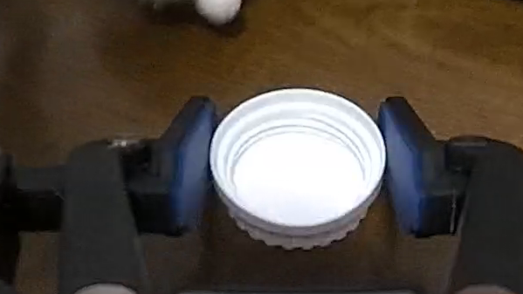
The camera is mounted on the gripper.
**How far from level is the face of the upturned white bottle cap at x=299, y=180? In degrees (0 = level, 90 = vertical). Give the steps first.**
Normal (right, down, forward): [-0.08, -0.42, -0.90]
Up: [-0.04, -0.63, -0.77]
Result: 14 degrees

